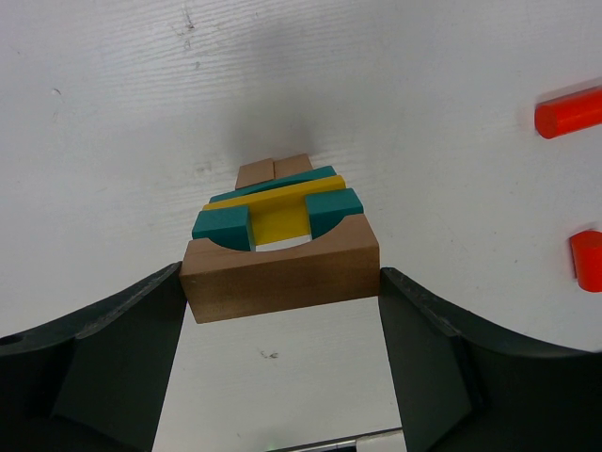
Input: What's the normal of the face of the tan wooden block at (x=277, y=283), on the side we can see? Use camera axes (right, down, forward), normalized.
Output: (0.06, 0.45, -0.89)
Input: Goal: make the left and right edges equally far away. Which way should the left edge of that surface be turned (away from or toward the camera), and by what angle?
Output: 0°
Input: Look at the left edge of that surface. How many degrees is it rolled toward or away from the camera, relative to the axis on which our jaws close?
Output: Toward by 3°
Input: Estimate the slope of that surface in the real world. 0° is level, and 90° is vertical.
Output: 2°
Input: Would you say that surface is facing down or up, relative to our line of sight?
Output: Down
